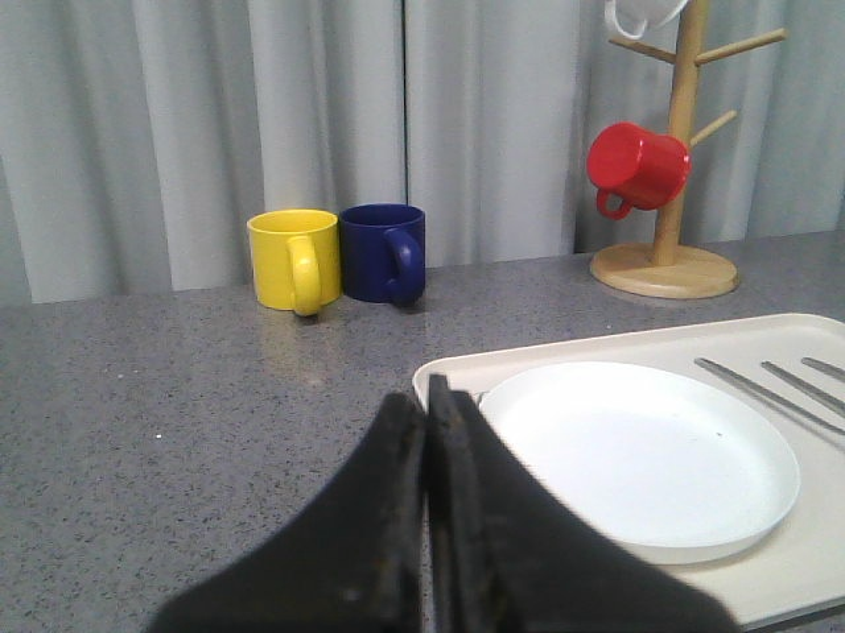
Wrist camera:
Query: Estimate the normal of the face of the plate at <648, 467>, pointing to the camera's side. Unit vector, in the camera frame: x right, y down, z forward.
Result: x=-0.04, y=-0.90, z=-0.43
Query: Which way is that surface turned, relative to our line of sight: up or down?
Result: Up.
